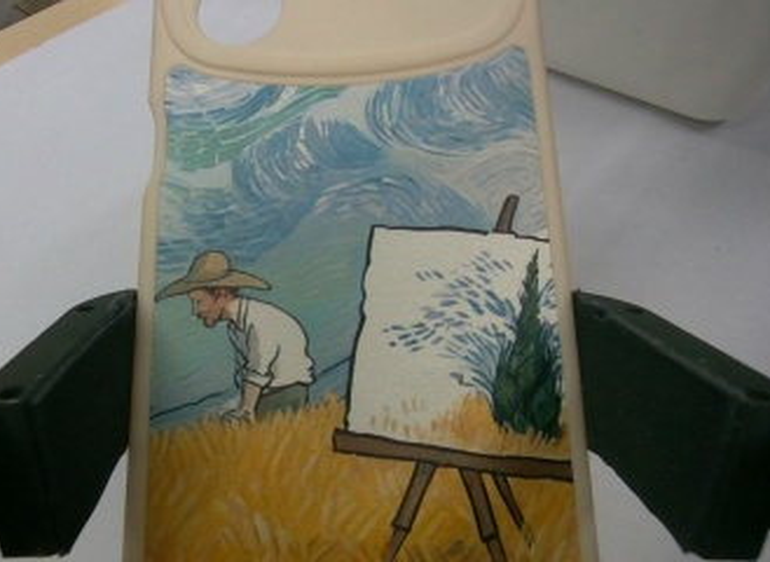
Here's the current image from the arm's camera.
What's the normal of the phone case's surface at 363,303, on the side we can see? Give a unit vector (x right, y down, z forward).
[0.13, -0.22, -0.97]
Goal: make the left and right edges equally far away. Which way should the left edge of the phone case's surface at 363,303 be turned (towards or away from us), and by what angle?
turn it 5° away from us
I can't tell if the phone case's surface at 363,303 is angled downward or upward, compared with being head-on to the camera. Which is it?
up
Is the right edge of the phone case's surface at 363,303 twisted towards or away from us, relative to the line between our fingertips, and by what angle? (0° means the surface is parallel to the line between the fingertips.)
1° towards
